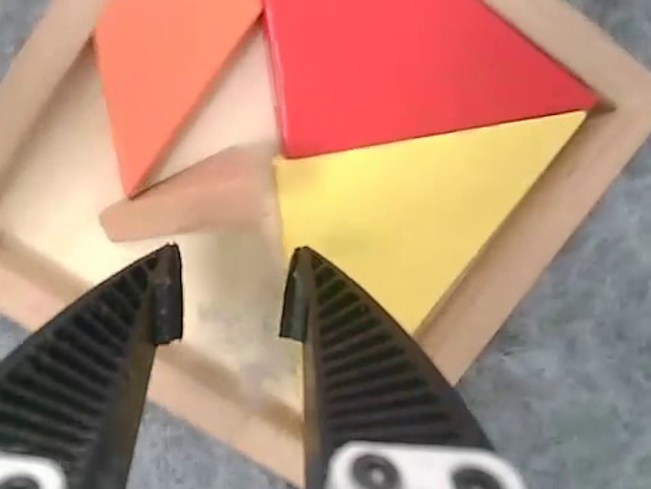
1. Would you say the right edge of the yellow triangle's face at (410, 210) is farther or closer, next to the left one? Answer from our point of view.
farther
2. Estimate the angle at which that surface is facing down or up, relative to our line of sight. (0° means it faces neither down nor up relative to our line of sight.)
down by 15 degrees
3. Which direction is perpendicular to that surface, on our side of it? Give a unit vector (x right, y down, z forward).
[0.19, 0.29, -0.94]
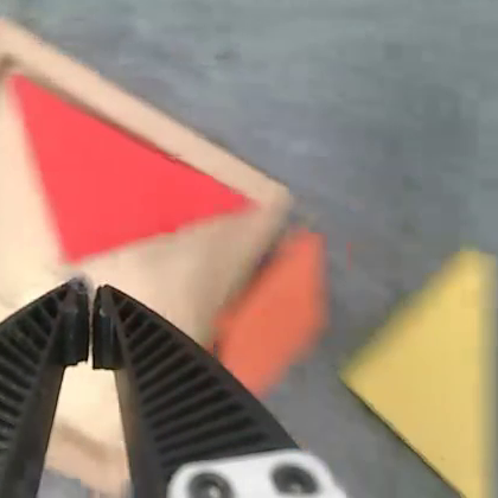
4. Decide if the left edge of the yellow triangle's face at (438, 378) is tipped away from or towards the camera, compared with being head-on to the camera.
towards the camera
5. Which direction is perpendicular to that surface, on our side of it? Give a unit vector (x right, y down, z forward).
[0.33, 0.00, -0.95]
